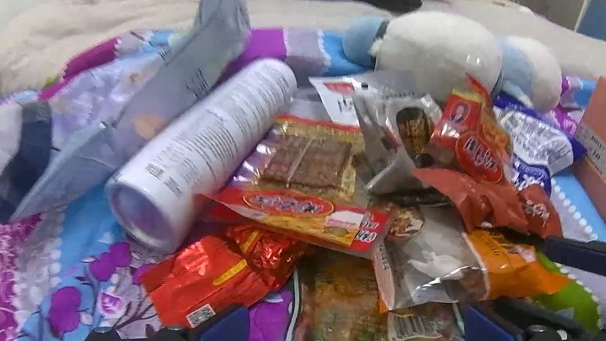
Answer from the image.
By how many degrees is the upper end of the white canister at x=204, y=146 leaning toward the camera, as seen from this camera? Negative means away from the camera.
-47
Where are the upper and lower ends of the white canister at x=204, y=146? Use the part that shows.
x=290, y=68 and x=128, y=232
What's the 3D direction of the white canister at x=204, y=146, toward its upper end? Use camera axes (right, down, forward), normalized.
[0.35, -0.57, 0.74]
